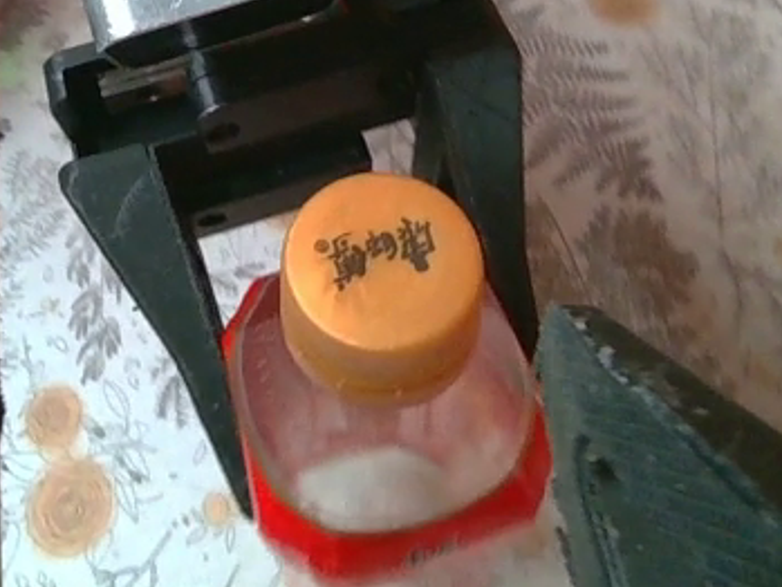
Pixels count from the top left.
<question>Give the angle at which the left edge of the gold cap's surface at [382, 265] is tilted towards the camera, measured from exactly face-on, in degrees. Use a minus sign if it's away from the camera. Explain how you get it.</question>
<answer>Normal (right, down, forward): (0.02, -0.29, -0.96)
Result: 0</answer>
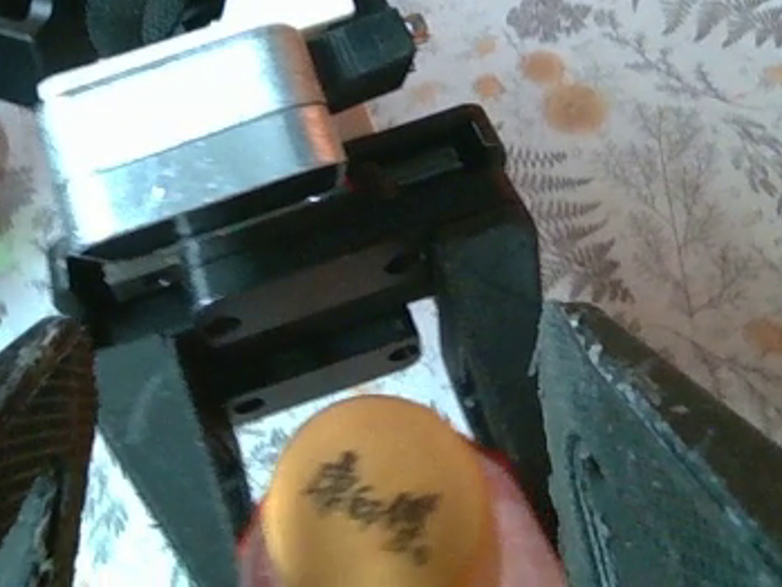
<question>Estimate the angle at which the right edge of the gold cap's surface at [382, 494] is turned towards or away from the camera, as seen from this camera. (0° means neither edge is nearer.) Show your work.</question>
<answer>Normal (right, down, forward): (-0.07, -0.42, -0.90)
Result: Towards by 5°</answer>
